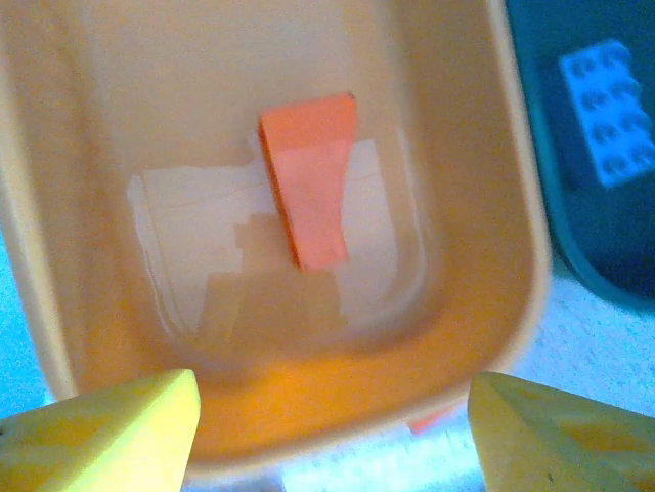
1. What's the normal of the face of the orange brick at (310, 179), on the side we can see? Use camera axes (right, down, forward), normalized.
[0.15, 0.03, -0.99]
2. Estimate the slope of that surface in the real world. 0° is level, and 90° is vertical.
1°
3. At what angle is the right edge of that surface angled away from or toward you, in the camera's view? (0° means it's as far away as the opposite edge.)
away by 6°
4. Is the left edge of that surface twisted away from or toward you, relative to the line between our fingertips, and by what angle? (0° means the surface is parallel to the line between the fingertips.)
toward by 10°
